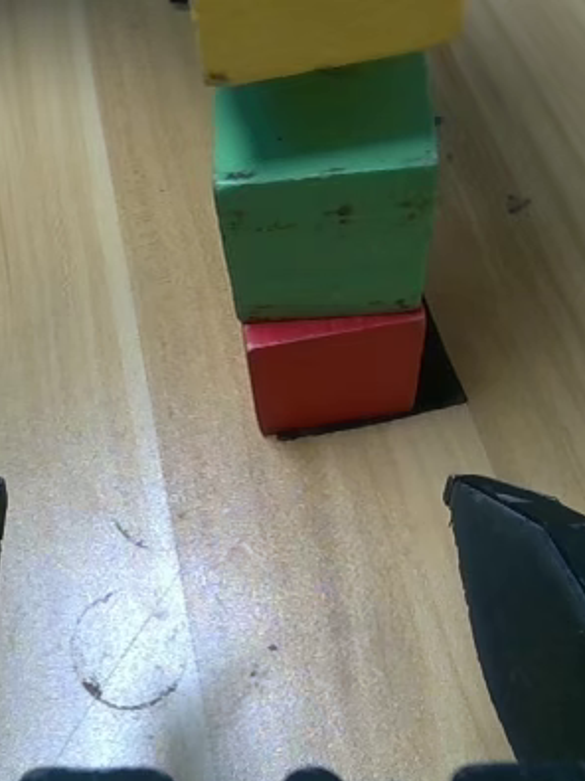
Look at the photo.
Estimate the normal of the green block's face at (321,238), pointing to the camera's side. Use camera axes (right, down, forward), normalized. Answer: (0.04, 0.82, -0.57)
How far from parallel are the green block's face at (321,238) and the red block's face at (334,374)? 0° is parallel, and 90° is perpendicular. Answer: 7°
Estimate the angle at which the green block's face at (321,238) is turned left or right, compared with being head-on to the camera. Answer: 6° right
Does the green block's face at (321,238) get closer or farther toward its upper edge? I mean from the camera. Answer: closer
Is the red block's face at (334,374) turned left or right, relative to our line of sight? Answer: right
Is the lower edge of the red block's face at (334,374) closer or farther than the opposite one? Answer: farther
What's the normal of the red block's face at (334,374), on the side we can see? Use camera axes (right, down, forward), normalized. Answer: (0.16, 0.81, -0.57)
